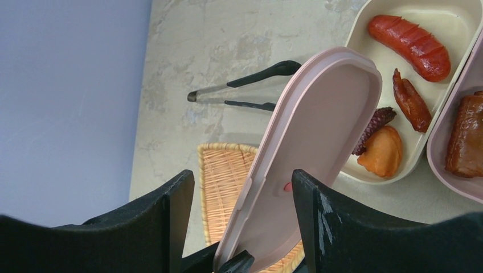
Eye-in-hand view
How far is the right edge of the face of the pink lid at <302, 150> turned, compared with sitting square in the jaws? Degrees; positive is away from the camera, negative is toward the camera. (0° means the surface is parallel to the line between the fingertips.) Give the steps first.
Normal (right, down, forward): x=0.59, y=0.45, z=-0.67
Line between the fingertips: x=1.00, y=0.00, z=-0.01
Result: 37
